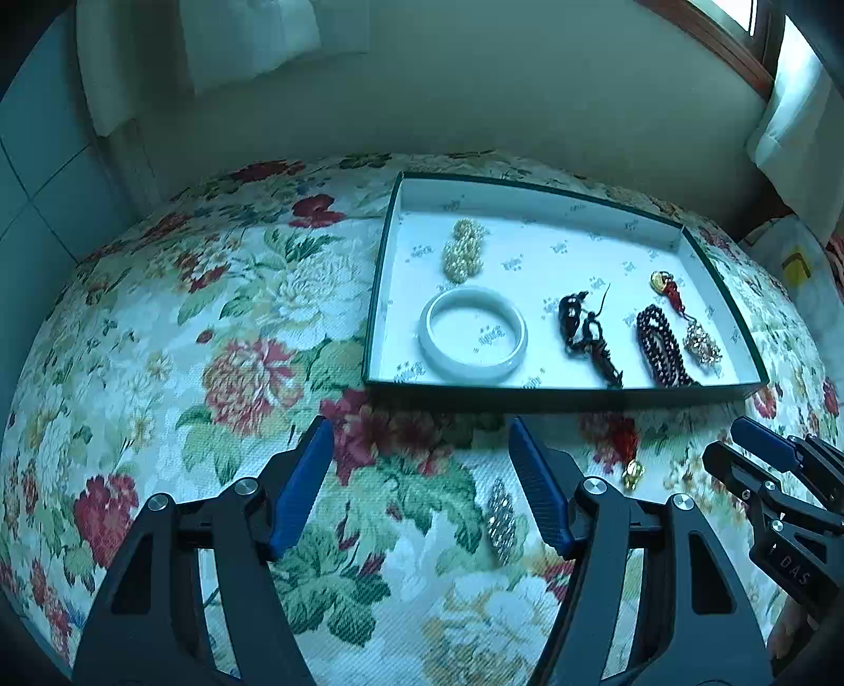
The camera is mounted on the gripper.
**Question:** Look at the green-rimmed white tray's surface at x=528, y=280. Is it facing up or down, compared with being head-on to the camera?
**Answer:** up

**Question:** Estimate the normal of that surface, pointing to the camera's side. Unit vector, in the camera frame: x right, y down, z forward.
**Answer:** x=0.04, y=-0.56, z=-0.82

